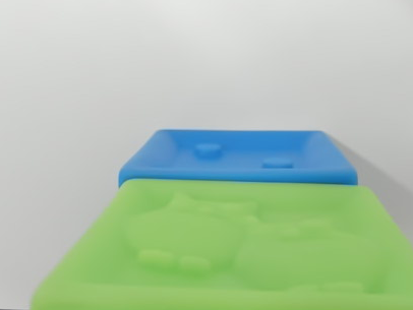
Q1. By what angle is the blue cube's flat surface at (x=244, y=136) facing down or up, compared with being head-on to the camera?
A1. up by 80°

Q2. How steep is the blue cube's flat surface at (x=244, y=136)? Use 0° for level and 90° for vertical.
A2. 90°

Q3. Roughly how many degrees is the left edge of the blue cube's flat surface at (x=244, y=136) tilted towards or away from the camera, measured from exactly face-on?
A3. away from the camera by 1°

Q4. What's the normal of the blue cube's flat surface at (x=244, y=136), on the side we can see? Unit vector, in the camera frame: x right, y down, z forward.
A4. [-0.02, -0.98, -0.20]

